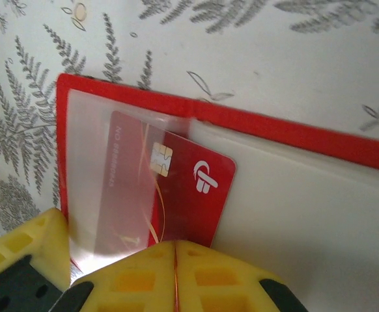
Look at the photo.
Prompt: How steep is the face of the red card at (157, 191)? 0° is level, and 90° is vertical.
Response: 1 degree.

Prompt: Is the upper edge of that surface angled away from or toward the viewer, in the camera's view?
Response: Toward.

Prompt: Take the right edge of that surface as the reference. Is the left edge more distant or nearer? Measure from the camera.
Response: More distant.

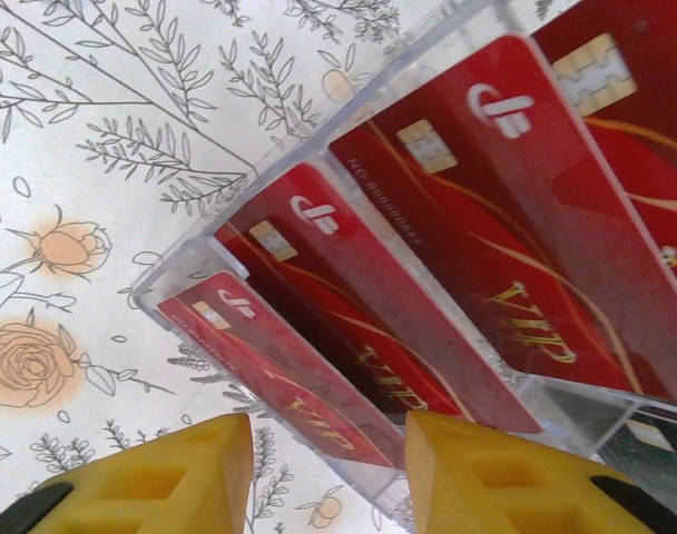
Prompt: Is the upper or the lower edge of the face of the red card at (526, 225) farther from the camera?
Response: Lower.

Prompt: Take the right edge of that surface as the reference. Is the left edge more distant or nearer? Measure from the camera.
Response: More distant.

